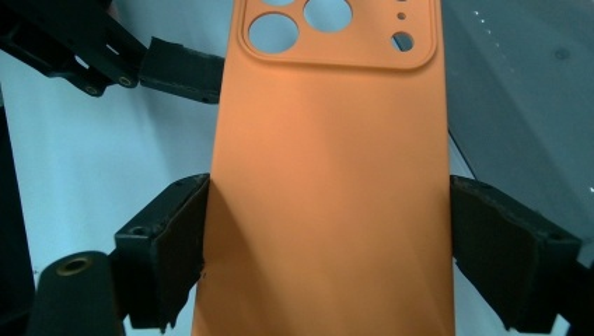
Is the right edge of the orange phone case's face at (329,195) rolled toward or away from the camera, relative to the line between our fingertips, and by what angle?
Toward the camera by 2°.
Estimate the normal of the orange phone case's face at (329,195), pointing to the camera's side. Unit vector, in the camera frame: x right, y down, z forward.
[-0.03, -0.17, -0.98]
